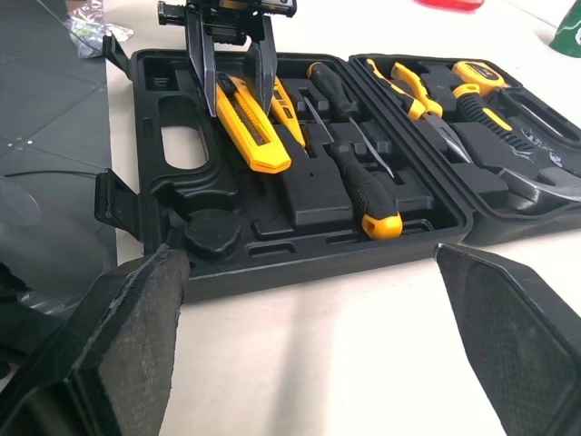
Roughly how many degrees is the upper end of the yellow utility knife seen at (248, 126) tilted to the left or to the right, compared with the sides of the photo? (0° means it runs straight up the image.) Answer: To the left by 31°
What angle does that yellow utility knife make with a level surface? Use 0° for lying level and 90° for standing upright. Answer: 6°
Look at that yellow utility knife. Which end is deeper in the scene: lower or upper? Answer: The upper end
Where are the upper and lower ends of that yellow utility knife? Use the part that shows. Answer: (217, 74) and (277, 174)
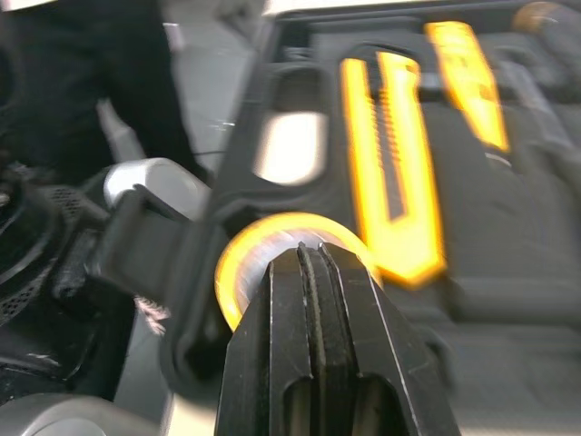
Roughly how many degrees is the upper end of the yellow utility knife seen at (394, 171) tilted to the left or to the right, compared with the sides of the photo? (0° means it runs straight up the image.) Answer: To the left by 8°
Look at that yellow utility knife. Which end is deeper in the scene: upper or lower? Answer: The upper end
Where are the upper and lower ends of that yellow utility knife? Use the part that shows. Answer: (376, 50) and (411, 287)
